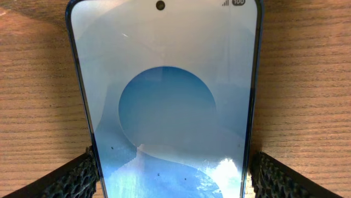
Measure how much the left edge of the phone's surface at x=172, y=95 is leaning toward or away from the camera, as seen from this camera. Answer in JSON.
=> {"direction": "away", "degrees": 4}
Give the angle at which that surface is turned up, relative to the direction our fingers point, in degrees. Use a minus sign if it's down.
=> 9
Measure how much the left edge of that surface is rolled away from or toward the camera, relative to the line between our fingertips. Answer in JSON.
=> {"direction": "away", "degrees": 2}
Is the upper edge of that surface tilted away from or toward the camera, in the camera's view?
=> toward
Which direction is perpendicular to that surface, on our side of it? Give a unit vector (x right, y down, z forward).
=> [-0.04, 0.29, -0.96]
